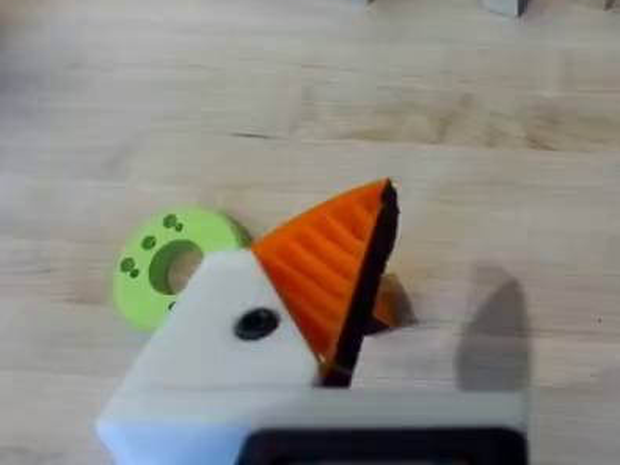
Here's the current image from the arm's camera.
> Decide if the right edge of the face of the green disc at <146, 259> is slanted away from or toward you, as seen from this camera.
toward
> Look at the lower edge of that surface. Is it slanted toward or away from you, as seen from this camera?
toward
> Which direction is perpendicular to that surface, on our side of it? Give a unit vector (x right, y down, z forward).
[-0.34, -0.27, -0.90]
